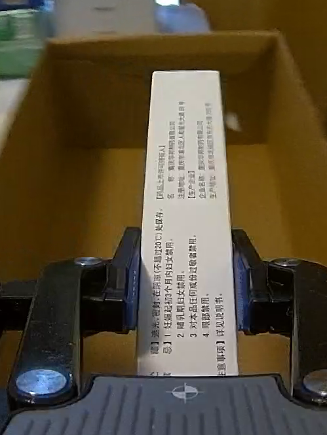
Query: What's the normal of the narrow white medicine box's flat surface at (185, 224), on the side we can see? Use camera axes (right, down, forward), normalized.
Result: [-0.04, -0.57, -0.82]
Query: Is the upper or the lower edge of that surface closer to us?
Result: The lower edge
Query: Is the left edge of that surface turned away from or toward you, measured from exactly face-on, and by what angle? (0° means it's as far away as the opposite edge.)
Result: Away from me by 1°
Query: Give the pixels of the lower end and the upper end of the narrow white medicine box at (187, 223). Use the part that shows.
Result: (186, 376) and (187, 69)
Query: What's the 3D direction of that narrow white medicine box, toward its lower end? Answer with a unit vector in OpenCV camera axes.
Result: [-0.03, 0.82, -0.57]
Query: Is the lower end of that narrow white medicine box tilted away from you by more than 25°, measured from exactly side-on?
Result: No
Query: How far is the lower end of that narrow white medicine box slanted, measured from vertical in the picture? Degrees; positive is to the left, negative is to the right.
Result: 0
